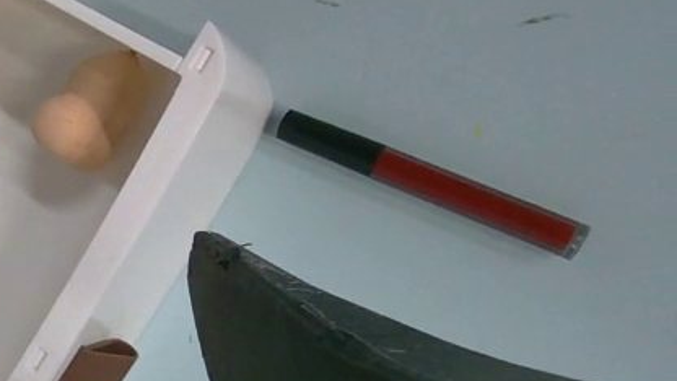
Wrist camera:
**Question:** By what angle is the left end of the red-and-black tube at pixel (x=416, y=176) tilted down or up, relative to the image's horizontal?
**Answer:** Up by 22 degrees

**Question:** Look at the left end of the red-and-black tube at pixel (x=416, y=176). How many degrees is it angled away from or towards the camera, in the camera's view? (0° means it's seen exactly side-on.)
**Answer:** Away from the camera by 2 degrees

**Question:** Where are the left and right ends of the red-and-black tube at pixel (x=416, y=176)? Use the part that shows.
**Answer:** (x=280, y=120) and (x=581, y=244)

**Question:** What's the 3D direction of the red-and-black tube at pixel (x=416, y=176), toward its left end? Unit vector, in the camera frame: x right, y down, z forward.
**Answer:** [-0.89, -0.44, 0.10]

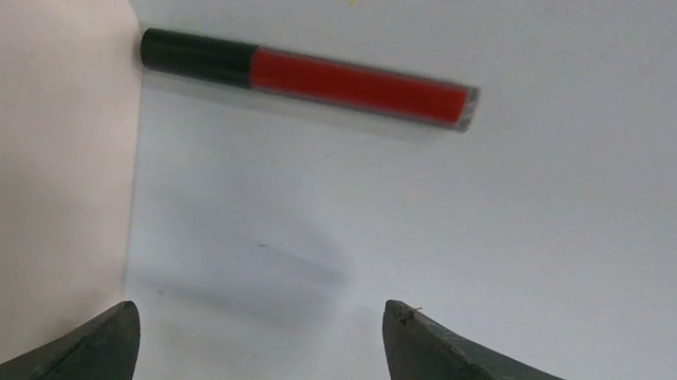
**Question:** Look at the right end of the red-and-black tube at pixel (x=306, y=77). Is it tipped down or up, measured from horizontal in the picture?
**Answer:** Down

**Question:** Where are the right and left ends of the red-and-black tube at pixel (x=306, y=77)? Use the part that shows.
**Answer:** (x=473, y=112) and (x=140, y=44)

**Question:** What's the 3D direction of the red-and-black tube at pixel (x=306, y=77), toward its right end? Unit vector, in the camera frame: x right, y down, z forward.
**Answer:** [0.97, 0.25, -0.06]

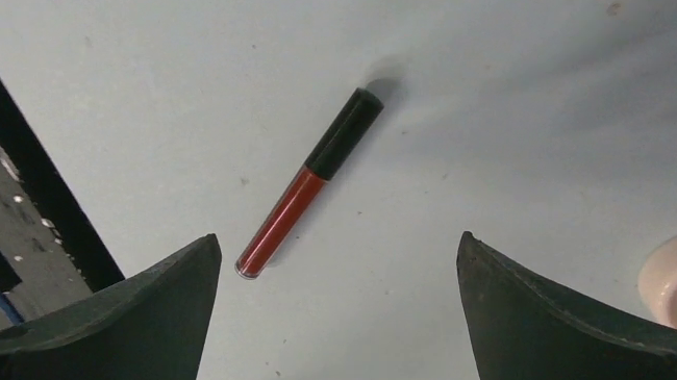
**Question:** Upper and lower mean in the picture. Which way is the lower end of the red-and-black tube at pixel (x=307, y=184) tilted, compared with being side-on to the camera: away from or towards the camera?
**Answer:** Away from the camera

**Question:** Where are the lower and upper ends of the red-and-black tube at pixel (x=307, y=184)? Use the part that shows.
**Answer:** (x=241, y=275) and (x=373, y=94)

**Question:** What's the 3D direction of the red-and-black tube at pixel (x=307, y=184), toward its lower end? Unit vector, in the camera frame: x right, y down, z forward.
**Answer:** [-0.56, 0.72, 0.40]

